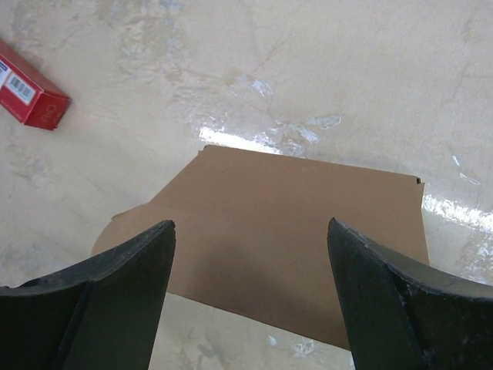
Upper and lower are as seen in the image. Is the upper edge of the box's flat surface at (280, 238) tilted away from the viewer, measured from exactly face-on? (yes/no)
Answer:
Yes.
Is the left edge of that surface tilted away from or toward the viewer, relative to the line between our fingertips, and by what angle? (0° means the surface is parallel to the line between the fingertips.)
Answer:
Away by 2°.
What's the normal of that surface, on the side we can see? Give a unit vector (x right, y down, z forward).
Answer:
x=-0.04, y=-0.81, z=-0.58
